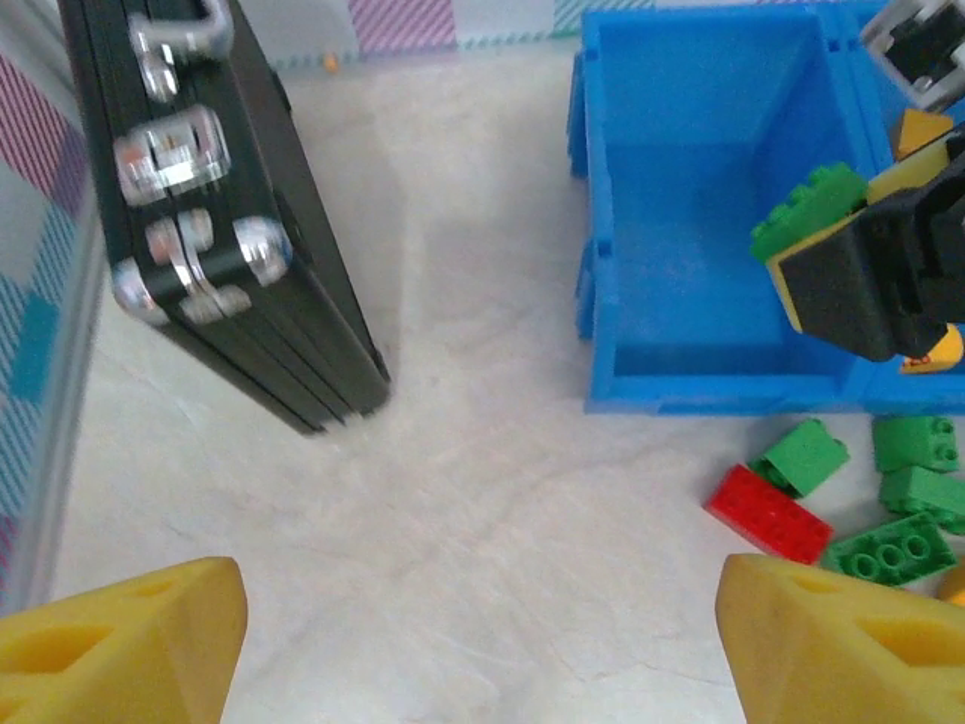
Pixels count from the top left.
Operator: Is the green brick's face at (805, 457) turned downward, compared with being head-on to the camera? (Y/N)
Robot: N
